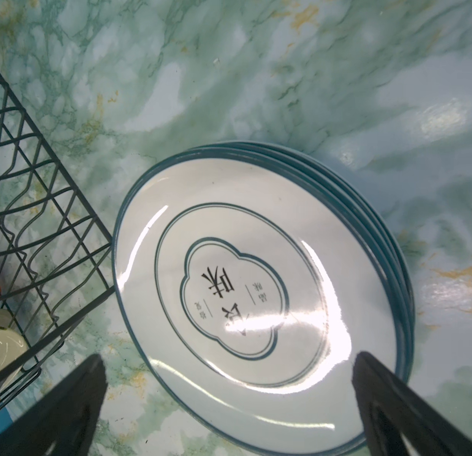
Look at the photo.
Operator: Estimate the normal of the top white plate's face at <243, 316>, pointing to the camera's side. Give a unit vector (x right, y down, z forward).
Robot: x=-0.44, y=0.29, z=-0.85
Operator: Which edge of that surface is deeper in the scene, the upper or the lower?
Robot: the lower edge
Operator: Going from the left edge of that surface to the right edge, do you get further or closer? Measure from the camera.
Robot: closer
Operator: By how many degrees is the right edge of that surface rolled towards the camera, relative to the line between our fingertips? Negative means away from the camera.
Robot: 29
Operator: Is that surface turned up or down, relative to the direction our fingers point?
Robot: up
